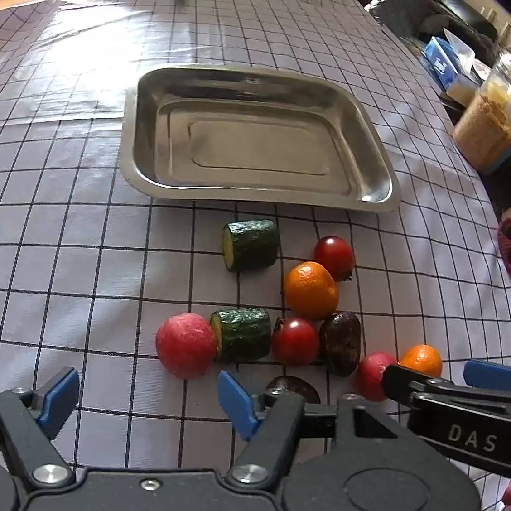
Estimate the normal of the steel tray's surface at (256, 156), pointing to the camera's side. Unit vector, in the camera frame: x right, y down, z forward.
x=0.24, y=-0.42, z=-0.87
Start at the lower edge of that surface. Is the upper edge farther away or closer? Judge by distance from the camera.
Farther away
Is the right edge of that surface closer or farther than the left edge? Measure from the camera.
Farther
